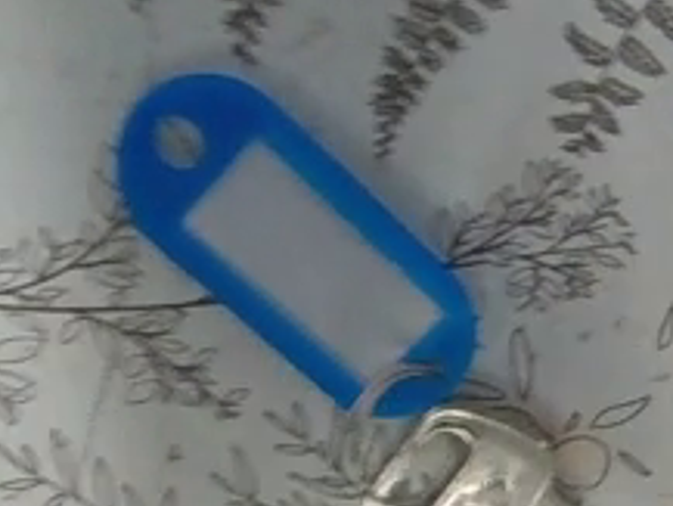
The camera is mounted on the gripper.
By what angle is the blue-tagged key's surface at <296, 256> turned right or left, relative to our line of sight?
7° left.
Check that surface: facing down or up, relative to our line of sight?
Down.
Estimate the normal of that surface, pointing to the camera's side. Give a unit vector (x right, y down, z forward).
(-0.09, 0.29, -0.95)
